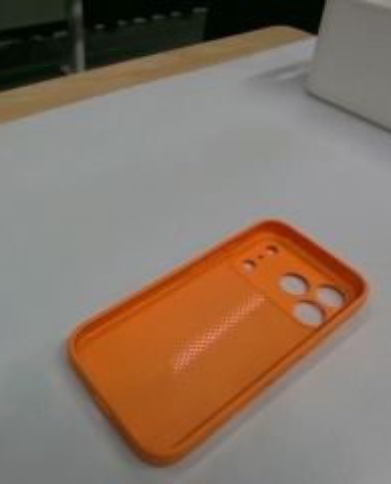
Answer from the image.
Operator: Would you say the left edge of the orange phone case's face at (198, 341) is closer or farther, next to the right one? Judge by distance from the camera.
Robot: Closer.
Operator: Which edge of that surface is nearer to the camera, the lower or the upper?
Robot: Lower.
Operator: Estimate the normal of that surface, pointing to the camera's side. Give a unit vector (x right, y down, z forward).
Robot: [0.13, -0.71, -0.69]
